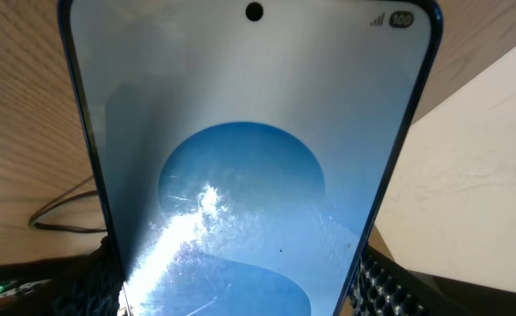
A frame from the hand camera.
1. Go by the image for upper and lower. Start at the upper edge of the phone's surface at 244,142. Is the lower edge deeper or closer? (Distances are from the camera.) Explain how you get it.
Normal (right, down, forward): x=0.06, y=0.42, z=-0.91
Result: deeper
